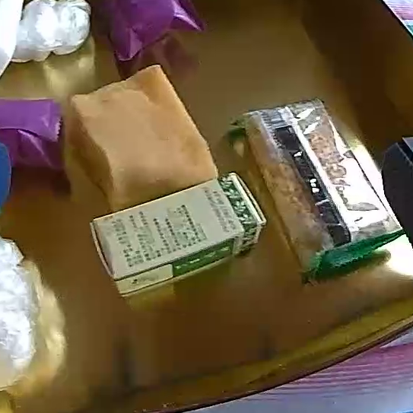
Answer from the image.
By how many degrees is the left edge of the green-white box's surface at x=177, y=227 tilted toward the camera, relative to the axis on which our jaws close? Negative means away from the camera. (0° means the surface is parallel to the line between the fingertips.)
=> 0
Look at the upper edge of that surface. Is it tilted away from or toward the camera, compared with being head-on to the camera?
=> Away
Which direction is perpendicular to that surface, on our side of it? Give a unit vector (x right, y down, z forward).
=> [0.03, -0.42, -0.91]
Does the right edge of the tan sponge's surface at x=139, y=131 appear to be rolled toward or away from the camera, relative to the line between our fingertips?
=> Away
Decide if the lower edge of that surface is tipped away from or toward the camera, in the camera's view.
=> Toward
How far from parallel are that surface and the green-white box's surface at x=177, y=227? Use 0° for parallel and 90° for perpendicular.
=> 12 degrees
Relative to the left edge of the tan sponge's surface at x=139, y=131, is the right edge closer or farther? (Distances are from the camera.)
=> Farther
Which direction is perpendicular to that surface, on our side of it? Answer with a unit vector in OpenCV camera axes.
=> [0.24, -0.43, -0.87]
